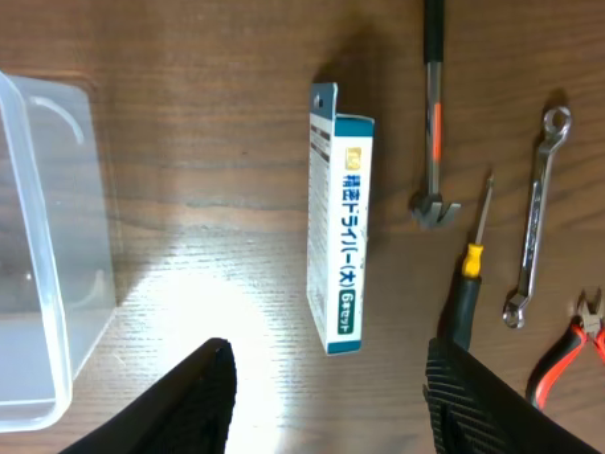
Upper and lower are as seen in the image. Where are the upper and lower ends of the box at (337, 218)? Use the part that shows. (342, 83) and (332, 354)
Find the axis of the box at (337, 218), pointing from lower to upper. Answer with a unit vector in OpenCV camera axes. (0.01, -0.96, -0.29)
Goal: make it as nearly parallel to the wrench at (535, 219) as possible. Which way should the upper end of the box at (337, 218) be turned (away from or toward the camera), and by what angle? 0°
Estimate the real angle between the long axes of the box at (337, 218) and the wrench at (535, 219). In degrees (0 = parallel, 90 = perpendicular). 1°
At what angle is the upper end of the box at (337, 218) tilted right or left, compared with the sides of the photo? 2° right
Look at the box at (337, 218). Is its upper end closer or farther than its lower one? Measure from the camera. closer
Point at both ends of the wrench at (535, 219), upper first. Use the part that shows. (555, 105) and (516, 329)
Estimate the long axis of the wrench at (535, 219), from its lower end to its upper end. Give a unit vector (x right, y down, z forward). (0.03, -0.96, -0.29)
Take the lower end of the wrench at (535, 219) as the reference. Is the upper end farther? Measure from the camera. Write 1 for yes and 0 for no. 0
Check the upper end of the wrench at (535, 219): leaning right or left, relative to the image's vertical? right
